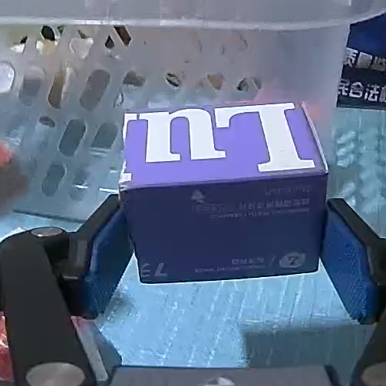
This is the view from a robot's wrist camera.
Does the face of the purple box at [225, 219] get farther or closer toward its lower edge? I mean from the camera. farther
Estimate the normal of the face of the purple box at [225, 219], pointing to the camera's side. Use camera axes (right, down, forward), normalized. (-0.02, 0.47, -0.88)
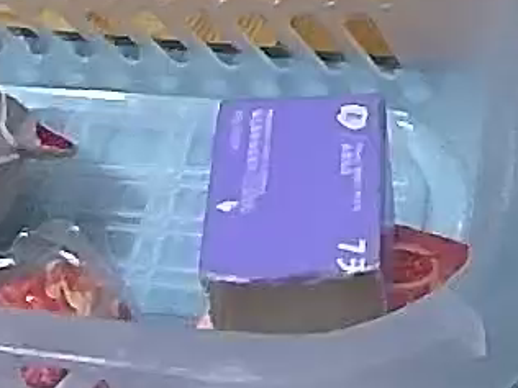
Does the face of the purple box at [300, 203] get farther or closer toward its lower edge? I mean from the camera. closer
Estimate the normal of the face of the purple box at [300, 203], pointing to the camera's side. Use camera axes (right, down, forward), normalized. (-0.16, -0.63, -0.76)
